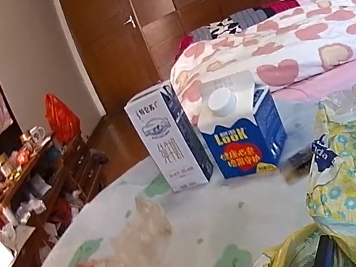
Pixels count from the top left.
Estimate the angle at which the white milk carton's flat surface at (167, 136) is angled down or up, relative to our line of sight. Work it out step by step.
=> Normal (right, down, forward): [-0.28, 0.48, -0.83]
Result: 31° down.
